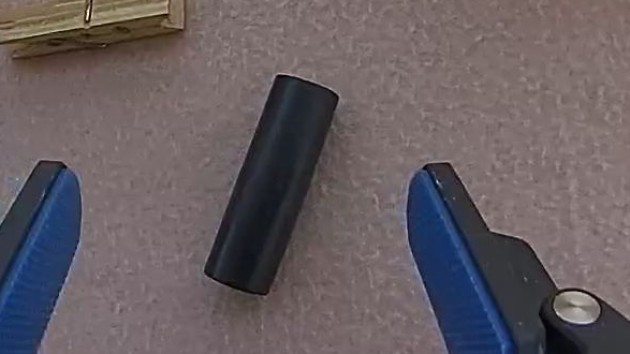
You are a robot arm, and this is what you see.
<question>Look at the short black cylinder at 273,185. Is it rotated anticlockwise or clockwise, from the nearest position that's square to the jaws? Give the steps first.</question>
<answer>Ends: upper 308,80; lower 236,289
Axis, lower to upper (right, down, forward): (0.31, -0.95, 0.02)
Fingers: (-0.10, -0.50, 0.86)
Result: clockwise</answer>
